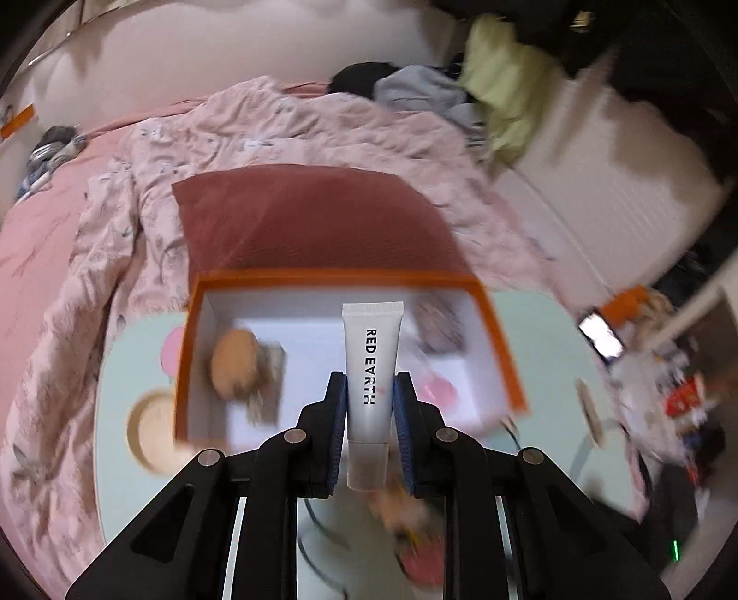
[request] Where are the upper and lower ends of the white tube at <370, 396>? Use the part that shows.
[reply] <372, 301> and <367, 490>
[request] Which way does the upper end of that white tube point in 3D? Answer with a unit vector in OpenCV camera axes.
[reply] (0.02, -0.99, 0.11)
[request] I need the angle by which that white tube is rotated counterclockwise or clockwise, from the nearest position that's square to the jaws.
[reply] 1 degree clockwise.
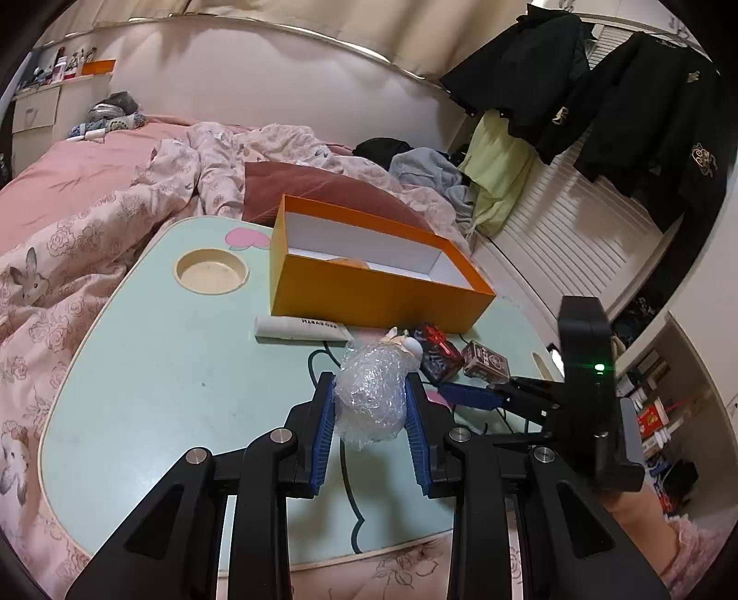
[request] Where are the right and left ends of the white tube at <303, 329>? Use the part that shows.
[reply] <352, 333> and <254, 325>
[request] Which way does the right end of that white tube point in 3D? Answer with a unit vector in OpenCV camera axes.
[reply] (0.86, 0.11, 0.50)
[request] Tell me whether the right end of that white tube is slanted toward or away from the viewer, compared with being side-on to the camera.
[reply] Away from the viewer.
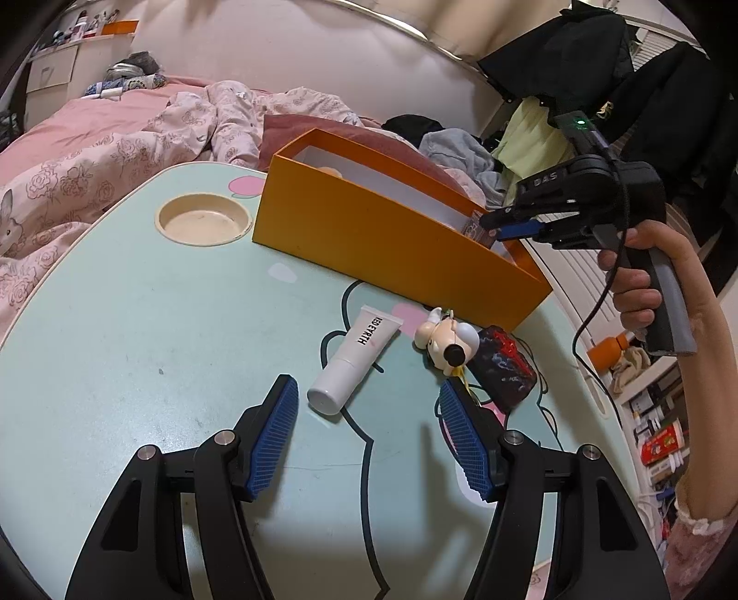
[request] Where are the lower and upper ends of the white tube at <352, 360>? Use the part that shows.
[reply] <317, 411> and <386, 308>
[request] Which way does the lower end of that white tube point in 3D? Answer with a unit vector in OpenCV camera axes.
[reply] (-0.37, 0.47, -0.80)
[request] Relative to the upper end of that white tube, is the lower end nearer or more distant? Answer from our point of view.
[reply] Nearer.
